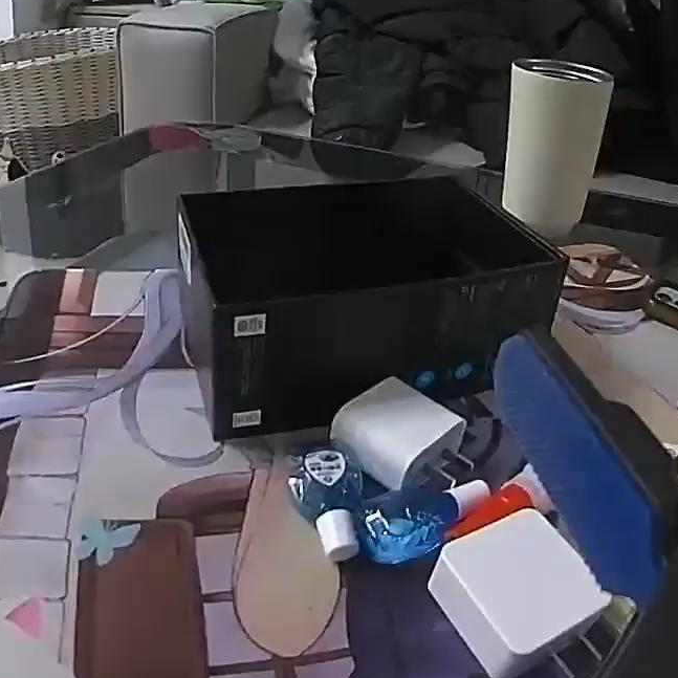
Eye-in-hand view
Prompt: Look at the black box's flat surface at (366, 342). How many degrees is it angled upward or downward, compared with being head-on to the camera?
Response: 38 degrees down

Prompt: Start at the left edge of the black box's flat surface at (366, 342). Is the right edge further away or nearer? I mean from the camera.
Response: Further away

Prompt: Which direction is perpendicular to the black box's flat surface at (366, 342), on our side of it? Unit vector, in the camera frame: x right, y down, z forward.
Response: (0.34, 0.56, -0.75)

